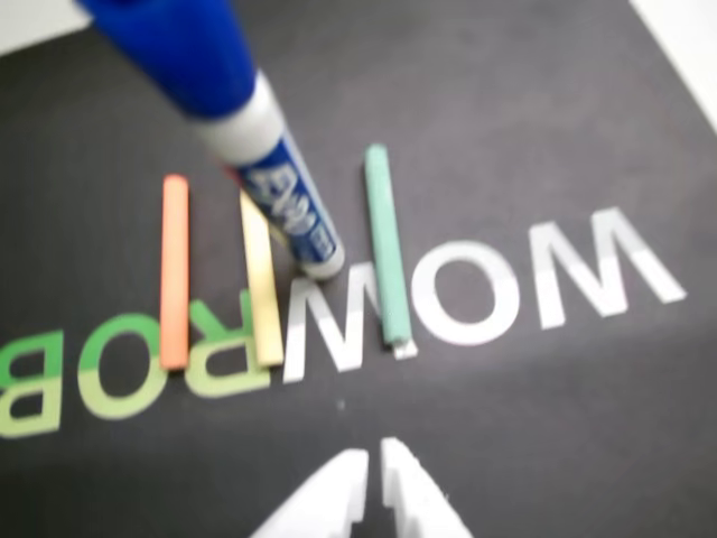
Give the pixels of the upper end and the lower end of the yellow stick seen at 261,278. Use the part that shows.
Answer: 250,190 and 272,366
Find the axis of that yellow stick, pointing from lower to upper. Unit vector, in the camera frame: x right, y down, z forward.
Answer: (-0.20, -0.93, 0.32)
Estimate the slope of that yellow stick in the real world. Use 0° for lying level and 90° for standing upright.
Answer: 0°
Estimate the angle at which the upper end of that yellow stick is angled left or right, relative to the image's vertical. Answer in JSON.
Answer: {"direction": "left", "degrees": 7}
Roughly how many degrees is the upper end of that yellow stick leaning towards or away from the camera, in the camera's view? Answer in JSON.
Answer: {"direction": "away", "degrees": 21}
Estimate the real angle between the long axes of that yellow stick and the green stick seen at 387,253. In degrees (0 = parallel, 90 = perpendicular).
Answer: 6°
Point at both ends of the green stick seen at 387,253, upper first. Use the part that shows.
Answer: 372,143 and 401,359
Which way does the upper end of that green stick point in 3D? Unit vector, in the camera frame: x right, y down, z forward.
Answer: (-0.10, -0.94, 0.32)
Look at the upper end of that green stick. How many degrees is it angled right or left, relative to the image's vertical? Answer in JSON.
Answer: {"direction": "left", "degrees": 8}
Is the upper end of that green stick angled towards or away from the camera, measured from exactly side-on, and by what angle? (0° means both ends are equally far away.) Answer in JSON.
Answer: {"direction": "away", "degrees": 22}
